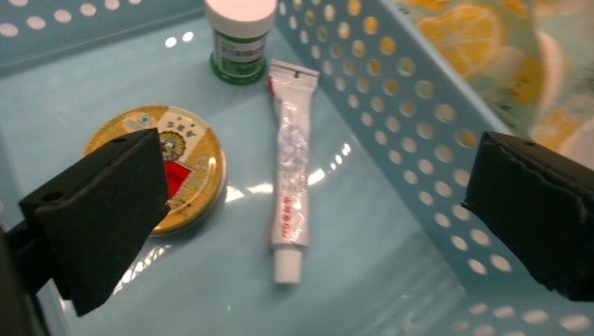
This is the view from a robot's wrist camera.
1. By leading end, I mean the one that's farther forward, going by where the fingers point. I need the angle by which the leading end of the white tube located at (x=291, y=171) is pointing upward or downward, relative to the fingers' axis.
upward by 45°
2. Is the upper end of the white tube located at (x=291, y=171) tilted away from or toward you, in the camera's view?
away from me
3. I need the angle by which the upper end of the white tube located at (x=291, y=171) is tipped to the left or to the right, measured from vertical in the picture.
to the right by 1°
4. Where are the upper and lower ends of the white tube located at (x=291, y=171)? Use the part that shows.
(x=293, y=61) and (x=288, y=283)
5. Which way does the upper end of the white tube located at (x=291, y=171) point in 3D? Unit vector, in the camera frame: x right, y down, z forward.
[0.01, -0.89, 0.46]
